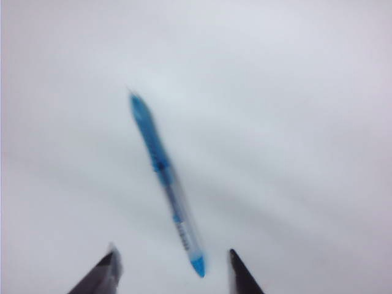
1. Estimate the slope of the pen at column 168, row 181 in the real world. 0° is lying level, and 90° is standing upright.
2 degrees
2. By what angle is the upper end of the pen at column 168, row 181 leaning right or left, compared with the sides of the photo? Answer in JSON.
{"direction": "left", "degrees": 20}
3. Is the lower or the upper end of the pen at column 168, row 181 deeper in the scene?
Lower
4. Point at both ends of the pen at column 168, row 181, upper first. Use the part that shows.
column 134, row 92 and column 203, row 276
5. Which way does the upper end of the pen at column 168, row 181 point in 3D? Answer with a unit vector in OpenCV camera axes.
(-0.31, -0.92, -0.23)
